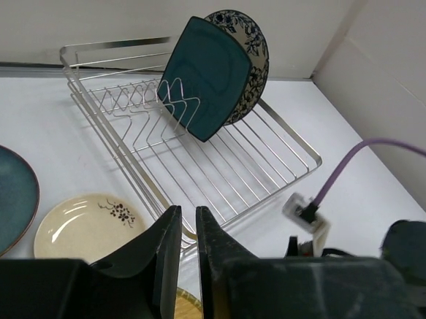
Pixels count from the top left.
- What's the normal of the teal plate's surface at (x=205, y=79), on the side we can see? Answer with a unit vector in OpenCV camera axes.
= (-0.58, 0.10, -0.81)
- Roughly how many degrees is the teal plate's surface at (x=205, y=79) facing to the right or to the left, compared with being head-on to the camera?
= Left by 37 deg.
